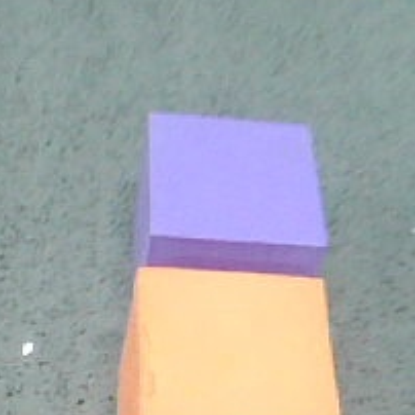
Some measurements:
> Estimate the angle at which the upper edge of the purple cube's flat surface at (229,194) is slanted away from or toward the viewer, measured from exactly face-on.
45° away.
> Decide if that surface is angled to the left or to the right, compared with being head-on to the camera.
Right.
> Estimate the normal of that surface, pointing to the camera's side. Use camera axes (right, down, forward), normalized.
[0.14, -0.69, -0.71]
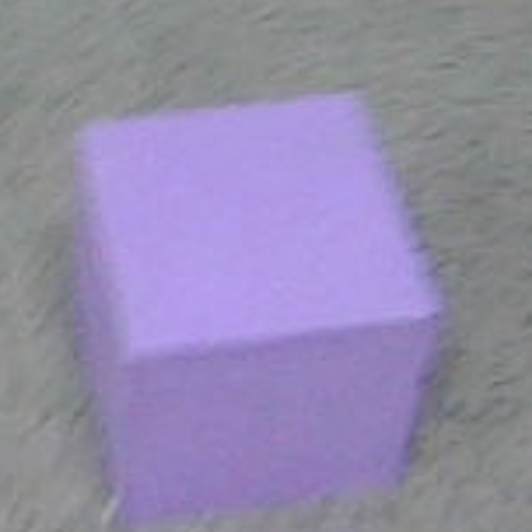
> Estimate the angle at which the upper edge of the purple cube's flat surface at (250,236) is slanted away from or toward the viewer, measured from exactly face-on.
41° away.
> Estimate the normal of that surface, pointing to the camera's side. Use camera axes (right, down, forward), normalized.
[0.07, -0.64, -0.76]
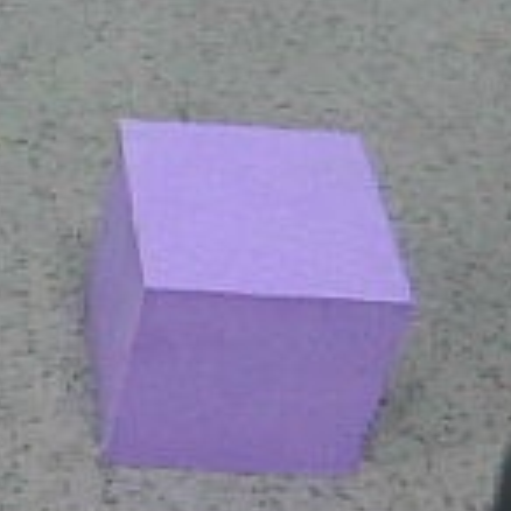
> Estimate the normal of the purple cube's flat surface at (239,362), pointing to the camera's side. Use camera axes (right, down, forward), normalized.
[0.13, 0.67, -0.73]
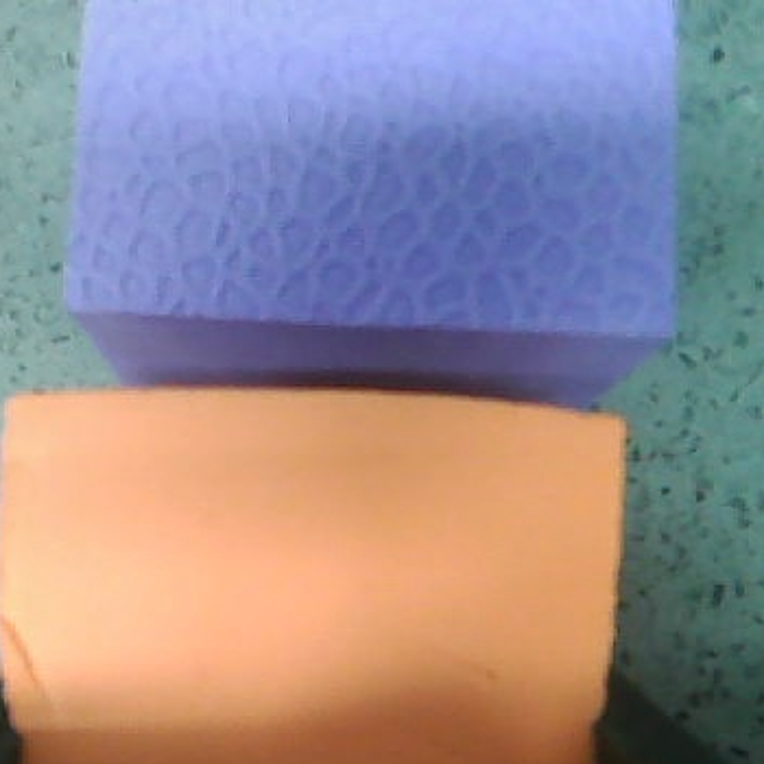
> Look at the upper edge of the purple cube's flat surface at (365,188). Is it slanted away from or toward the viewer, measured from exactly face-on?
Away.
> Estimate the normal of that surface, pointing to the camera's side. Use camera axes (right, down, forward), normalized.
[0.04, -0.24, -0.97]
